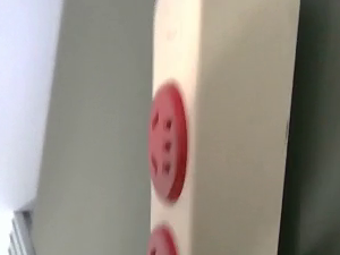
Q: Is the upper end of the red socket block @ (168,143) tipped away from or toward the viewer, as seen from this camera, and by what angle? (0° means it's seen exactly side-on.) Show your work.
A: Ends: upper (169,82); lower (167,202)
Axis, lower to upper (right, down, forward): (0.02, -1.00, -0.01)
Result: toward the viewer by 2°
